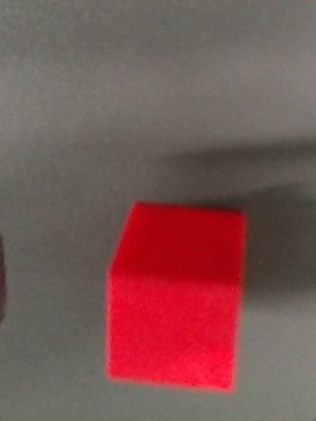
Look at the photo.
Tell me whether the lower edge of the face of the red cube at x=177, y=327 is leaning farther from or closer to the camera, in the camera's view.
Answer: Farther from the camera
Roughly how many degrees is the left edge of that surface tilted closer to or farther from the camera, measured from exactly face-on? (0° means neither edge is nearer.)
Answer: Farther from the camera by 11°
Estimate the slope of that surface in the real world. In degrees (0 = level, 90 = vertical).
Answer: 3°
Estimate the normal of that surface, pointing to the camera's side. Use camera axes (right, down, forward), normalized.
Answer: x=-0.18, y=0.48, z=-0.86
